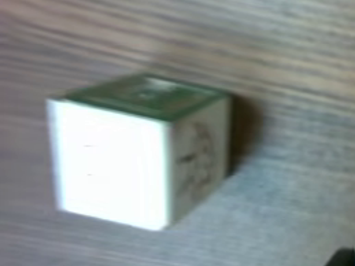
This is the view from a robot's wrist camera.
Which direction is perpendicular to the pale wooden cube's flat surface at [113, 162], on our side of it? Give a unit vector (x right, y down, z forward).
[-0.55, 0.30, -0.78]

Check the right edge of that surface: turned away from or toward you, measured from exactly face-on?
Toward.

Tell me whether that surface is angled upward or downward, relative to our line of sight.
Down.

